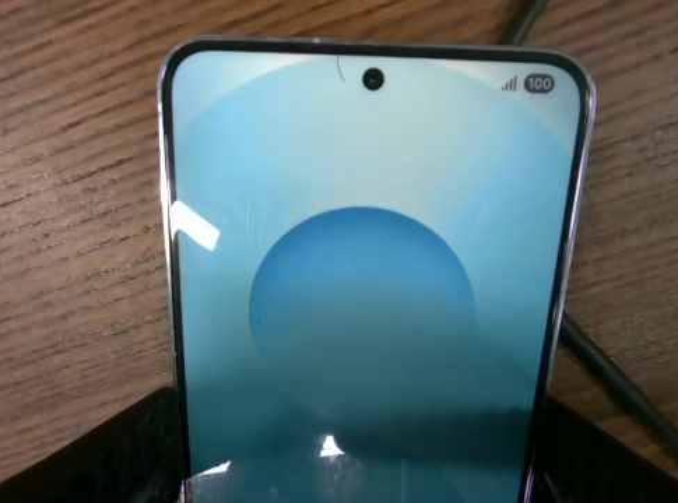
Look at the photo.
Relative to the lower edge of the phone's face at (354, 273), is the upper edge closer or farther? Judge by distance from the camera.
closer

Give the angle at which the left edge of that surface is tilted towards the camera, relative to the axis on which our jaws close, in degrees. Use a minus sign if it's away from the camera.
0

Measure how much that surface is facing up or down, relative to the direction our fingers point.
16 degrees up

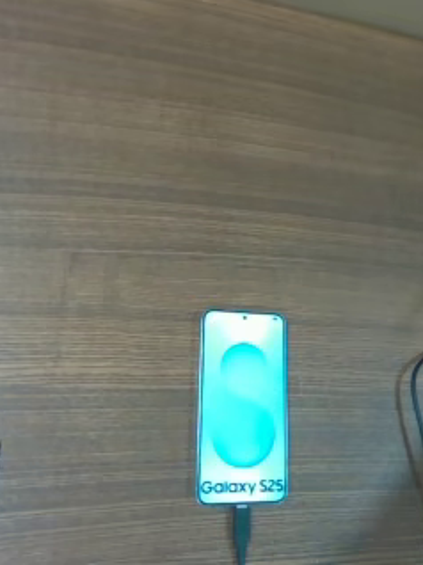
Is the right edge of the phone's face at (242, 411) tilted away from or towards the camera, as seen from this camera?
away

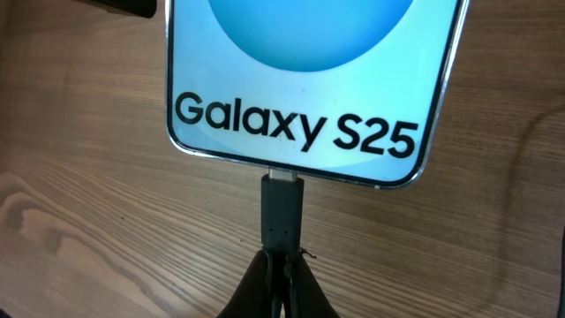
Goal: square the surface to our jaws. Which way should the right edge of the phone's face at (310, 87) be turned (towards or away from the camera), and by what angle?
turn it 11 degrees away from the camera

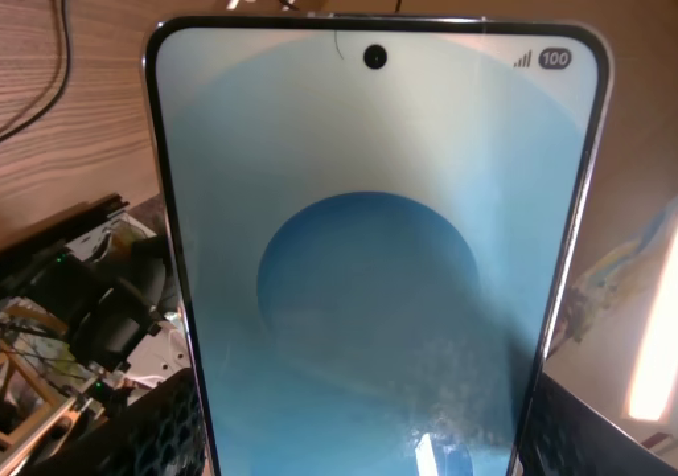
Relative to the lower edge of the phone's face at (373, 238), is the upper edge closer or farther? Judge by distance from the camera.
closer

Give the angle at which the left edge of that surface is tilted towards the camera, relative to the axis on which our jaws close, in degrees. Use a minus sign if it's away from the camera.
0

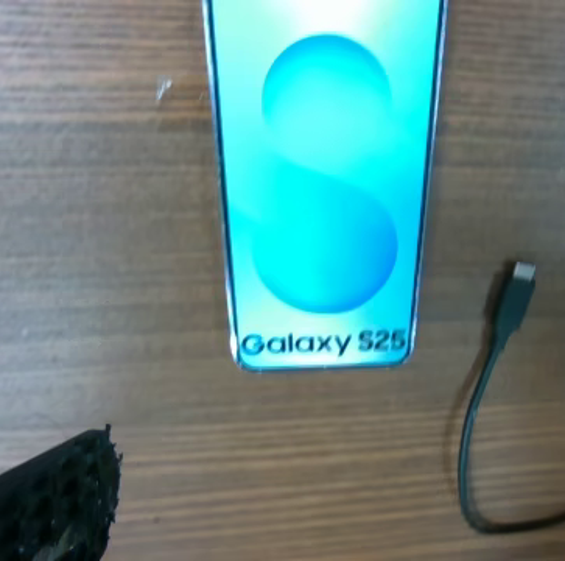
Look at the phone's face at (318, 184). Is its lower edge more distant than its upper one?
yep

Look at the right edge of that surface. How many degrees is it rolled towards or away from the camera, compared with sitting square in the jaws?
7 degrees away

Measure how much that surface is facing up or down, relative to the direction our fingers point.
0 degrees

